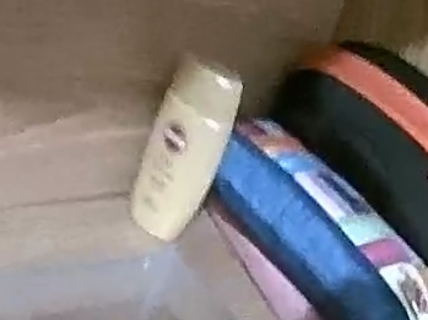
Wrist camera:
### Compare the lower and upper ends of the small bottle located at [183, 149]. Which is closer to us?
Upper

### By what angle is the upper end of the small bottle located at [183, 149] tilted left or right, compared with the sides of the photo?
Right by 22°

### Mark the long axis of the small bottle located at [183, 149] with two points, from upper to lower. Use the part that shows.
[216, 64] and [147, 233]

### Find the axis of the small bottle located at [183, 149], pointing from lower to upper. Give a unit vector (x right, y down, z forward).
[0.39, -0.83, -0.39]

